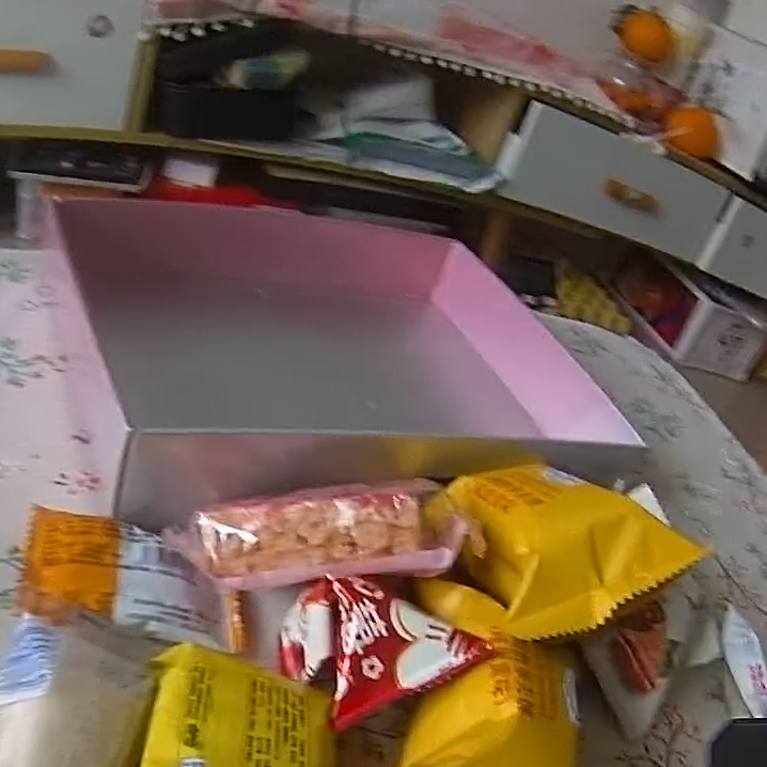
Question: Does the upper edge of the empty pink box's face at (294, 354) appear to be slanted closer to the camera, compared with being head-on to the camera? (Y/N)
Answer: N

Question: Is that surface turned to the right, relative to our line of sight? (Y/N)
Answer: Y

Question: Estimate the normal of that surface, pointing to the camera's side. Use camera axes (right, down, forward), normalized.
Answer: (0.35, -0.79, -0.50)

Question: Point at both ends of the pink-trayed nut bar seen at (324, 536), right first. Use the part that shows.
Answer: (466, 521) and (182, 552)

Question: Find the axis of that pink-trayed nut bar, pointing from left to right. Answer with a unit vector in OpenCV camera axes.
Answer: (0.99, -0.12, 0.07)

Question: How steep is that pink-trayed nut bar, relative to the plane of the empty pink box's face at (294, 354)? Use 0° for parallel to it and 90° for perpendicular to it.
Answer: 24°

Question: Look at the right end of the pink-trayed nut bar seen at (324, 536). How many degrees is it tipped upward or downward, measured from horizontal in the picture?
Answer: upward by 6°

